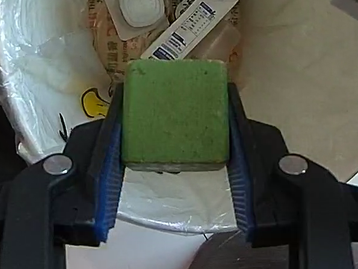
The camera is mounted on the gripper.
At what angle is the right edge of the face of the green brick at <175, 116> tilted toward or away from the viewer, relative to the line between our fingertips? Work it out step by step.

Normal (right, down, forward): (-0.02, -0.13, -0.99)
Line between the fingertips: (1.00, 0.00, 0.01)
Result: Toward by 2 degrees.

